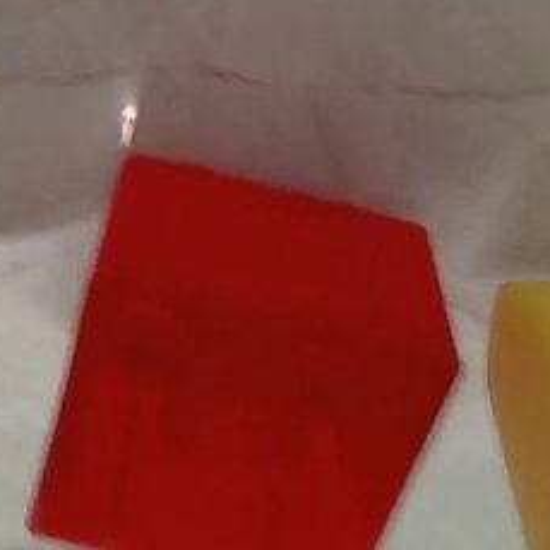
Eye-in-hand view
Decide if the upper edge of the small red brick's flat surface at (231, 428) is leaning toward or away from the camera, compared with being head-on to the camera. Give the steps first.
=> Normal (right, down, forward): [-0.02, 0.55, -0.84]
Result: toward the camera
